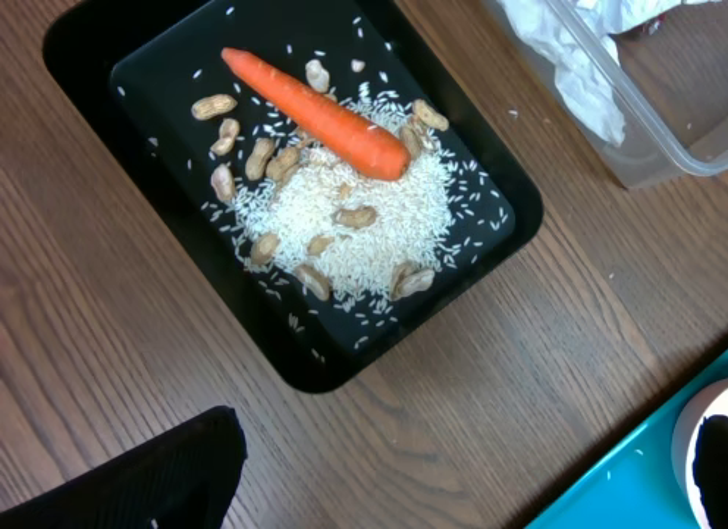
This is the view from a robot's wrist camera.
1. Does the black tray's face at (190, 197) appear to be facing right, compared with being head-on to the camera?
no
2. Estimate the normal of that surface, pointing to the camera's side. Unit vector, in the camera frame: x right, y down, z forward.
(-0.16, -0.07, -0.98)
